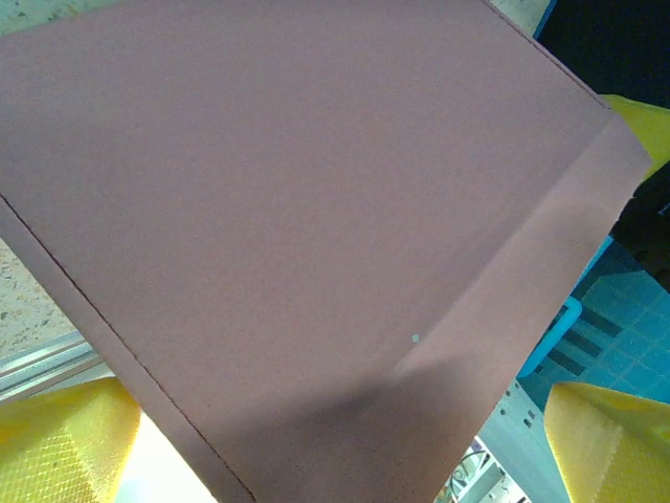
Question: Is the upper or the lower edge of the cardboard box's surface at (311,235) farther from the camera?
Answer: The upper edge.

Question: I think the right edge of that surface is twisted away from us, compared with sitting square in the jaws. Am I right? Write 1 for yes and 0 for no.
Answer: 1

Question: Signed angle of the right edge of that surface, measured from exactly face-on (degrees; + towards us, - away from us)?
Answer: -13

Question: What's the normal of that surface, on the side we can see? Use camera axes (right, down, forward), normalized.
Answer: (0.26, -0.37, -0.89)

